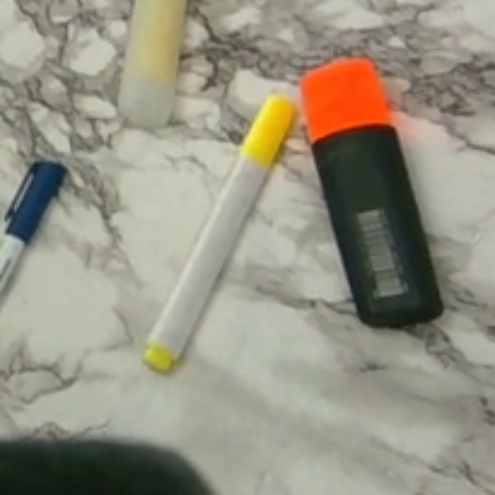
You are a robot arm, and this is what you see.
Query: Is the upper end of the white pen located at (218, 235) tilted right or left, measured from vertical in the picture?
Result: right
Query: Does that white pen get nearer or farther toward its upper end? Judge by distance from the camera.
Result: farther
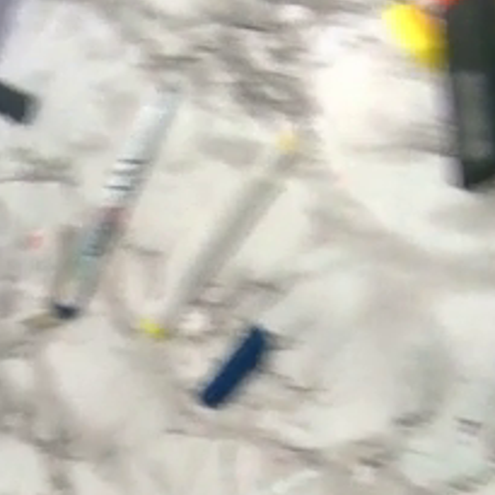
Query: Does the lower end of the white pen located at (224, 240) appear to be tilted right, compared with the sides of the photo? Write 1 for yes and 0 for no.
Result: 0
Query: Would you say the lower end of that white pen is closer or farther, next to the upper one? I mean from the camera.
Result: farther
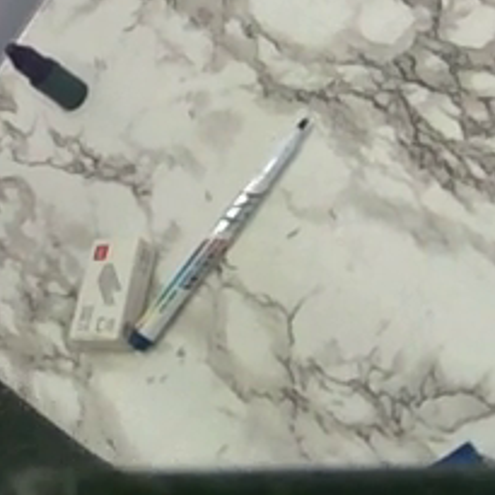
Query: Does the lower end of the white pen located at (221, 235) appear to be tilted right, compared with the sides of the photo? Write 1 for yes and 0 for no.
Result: 0
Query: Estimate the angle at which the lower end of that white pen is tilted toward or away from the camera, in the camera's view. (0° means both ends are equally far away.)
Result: 7 degrees toward the camera
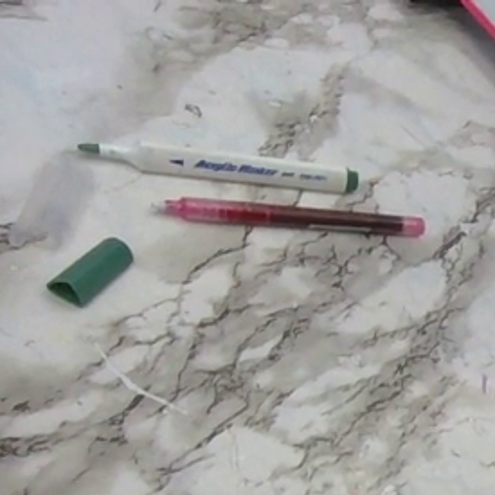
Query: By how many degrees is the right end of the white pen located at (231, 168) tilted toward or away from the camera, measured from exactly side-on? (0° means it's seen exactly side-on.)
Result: 17 degrees away from the camera
